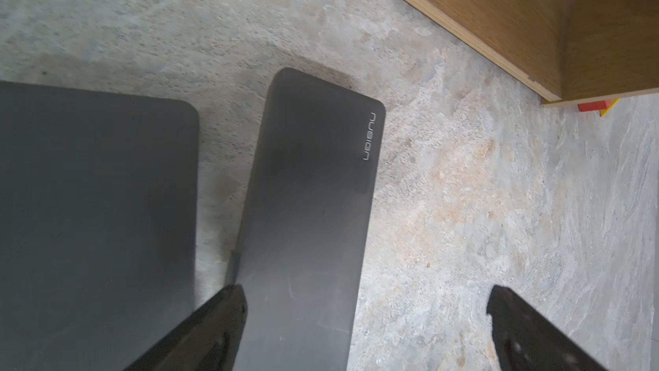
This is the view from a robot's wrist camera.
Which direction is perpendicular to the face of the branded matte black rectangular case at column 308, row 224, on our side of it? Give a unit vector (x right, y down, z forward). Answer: (0.35, 0.12, -0.93)
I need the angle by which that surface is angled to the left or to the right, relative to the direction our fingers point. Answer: 32° to the right
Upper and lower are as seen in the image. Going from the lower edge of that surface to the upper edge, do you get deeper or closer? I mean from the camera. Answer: closer
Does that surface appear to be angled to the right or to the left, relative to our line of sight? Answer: to the right
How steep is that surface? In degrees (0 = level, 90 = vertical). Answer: 2°
